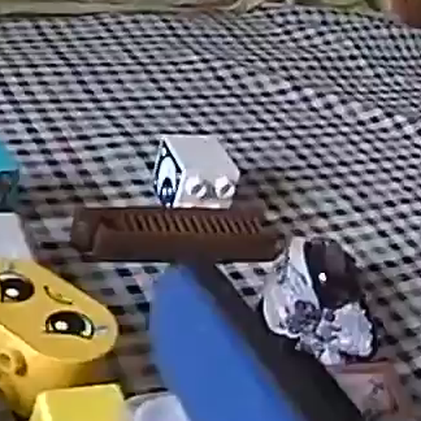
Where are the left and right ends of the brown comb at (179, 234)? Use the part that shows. (71, 229) and (286, 237)
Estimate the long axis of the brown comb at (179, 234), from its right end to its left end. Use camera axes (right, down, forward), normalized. [-0.92, -0.06, -0.40]
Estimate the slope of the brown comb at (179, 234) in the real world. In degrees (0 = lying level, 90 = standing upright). 1°
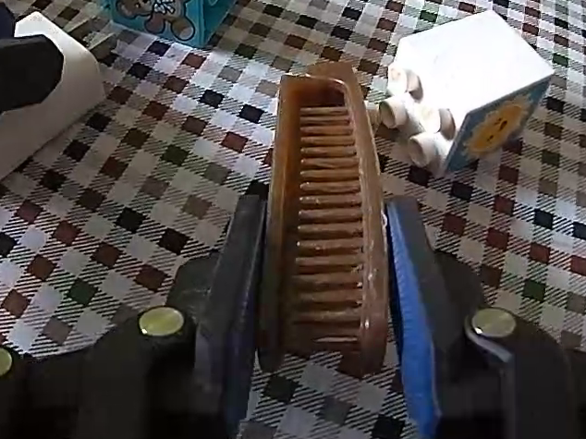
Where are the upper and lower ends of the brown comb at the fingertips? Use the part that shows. (321, 64) and (326, 377)
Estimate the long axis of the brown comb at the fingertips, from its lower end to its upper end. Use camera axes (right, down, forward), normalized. [0.03, -0.79, 0.61]
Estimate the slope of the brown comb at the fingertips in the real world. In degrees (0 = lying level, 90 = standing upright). 9°
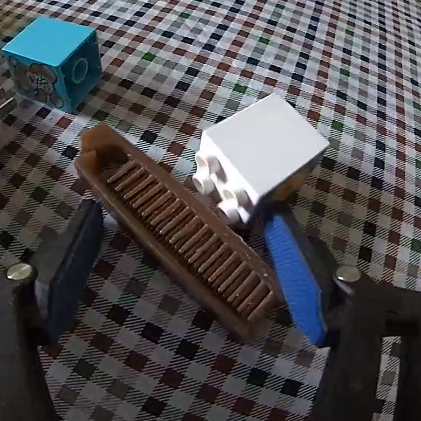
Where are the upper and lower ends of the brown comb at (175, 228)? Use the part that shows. (85, 130) and (271, 318)
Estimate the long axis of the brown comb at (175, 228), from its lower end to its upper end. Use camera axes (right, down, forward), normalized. [-0.71, -0.68, 0.20]
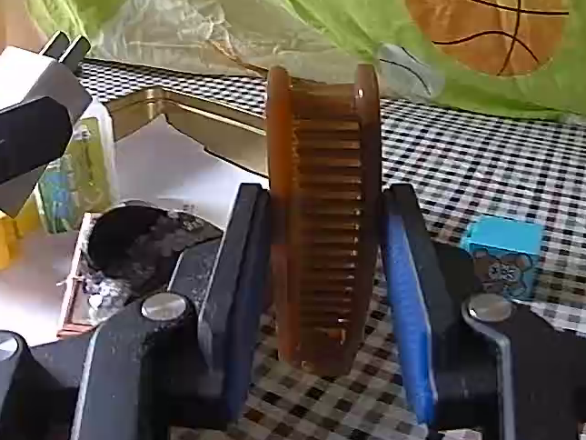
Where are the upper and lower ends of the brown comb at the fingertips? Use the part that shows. (323, 64) and (325, 376)
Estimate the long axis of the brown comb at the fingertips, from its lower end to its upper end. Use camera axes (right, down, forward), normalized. [-0.02, -0.91, -0.41]
